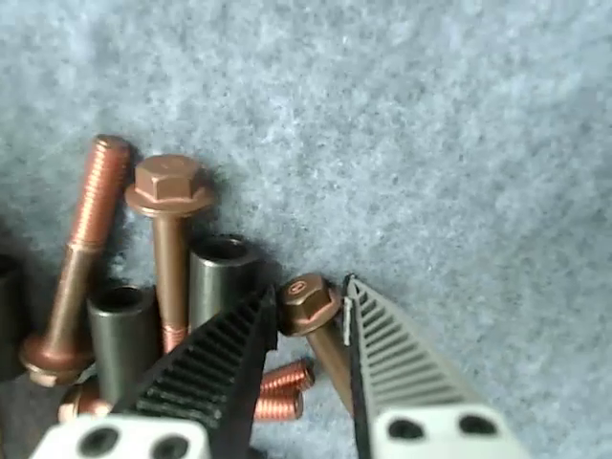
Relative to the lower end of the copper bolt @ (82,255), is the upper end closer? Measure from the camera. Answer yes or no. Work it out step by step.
Ends: upper (116,137); lower (45,385)
Axis, lower to upper (right, down, forward): [0.40, -0.87, -0.30]
Result: yes
